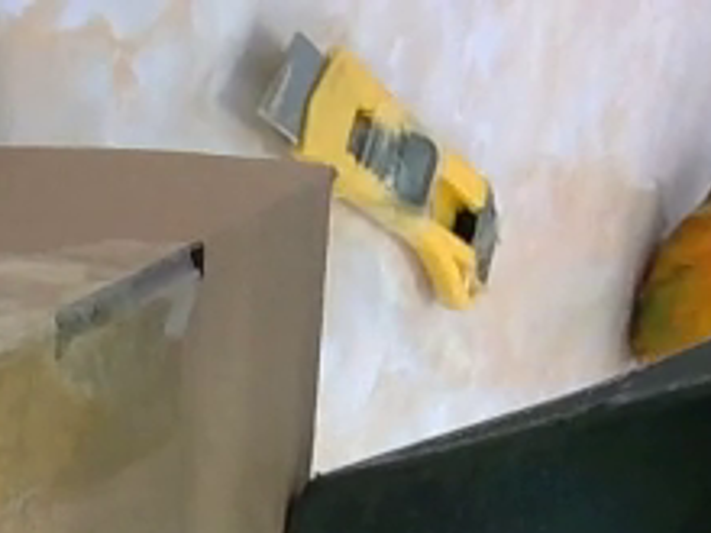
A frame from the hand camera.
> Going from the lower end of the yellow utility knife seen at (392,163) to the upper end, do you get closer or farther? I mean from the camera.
Closer
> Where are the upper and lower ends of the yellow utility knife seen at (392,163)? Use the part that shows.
(281,53) and (501,273)
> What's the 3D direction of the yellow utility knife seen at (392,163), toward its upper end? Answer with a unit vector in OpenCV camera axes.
[-0.35, -0.26, -0.90]
